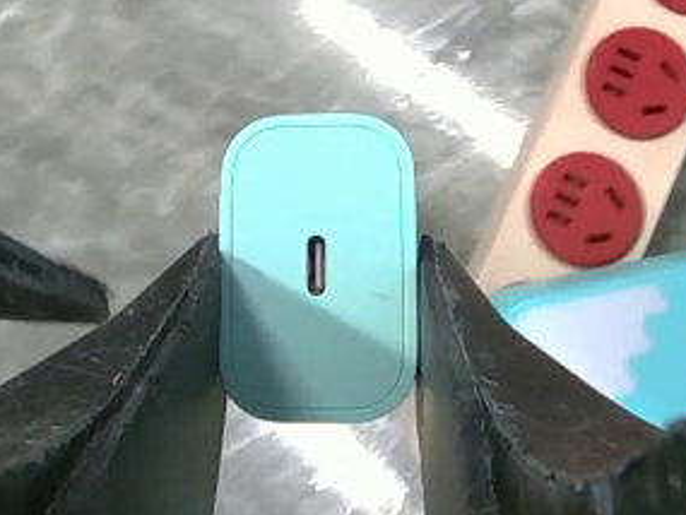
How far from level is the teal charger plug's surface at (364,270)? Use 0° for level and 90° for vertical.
14°
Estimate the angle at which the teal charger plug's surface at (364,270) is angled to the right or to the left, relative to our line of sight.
To the left by 4°
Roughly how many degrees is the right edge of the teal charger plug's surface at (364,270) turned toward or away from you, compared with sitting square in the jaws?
Toward me by 4°
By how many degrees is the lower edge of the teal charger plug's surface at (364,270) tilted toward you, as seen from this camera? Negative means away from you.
1
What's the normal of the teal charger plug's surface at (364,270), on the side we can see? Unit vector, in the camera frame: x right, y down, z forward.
x=-0.10, y=-0.04, z=-0.99
